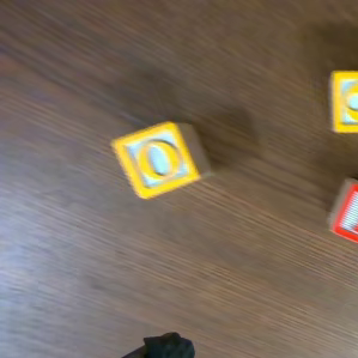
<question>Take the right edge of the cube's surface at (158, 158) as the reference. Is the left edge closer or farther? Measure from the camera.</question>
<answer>Farther</answer>
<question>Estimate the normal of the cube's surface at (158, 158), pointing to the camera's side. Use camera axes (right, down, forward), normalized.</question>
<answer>(-0.28, 0.12, -0.95)</answer>
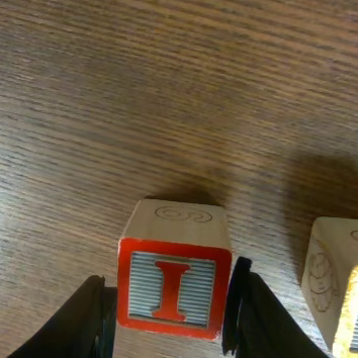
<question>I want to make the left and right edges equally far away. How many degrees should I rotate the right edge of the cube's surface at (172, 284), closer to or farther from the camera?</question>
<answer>Turn it farther from the camera by 7°</answer>
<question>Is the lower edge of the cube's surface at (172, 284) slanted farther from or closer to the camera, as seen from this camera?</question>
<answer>Farther</answer>
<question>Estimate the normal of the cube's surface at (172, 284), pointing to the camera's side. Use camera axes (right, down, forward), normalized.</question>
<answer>(-0.07, 0.24, -0.97)</answer>
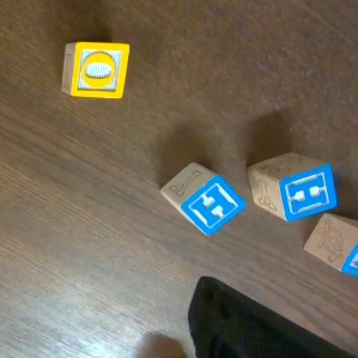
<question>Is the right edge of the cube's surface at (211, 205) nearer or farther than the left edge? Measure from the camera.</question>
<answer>Farther</answer>
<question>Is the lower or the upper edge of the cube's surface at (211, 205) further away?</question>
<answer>Lower</answer>
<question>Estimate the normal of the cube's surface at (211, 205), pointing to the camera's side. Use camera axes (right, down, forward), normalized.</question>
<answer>(0.40, 0.29, -0.87)</answer>
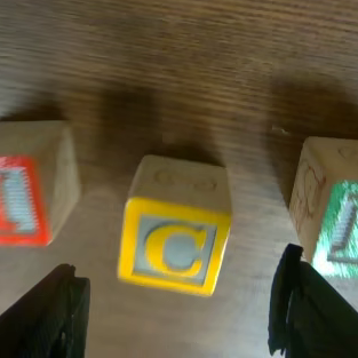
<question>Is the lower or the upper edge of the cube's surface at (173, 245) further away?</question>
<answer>Lower</answer>
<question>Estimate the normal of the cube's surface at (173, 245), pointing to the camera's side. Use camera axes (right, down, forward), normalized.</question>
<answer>(-0.03, 0.45, -0.89)</answer>
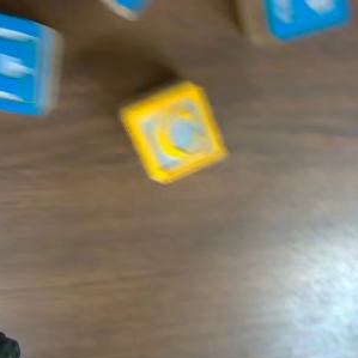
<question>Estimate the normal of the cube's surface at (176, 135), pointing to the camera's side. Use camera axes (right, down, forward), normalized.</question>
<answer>(0.14, 0.27, -0.95)</answer>
